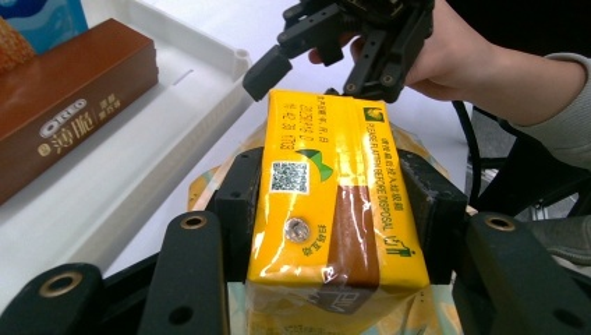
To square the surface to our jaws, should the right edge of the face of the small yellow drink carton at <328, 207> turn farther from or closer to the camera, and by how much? Turn it closer to the camera by 6°.
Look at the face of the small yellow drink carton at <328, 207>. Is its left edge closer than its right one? Yes.
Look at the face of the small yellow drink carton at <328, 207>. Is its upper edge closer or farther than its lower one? Farther.
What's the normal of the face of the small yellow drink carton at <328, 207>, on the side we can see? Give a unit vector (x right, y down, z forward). [0.10, -0.59, -0.80]
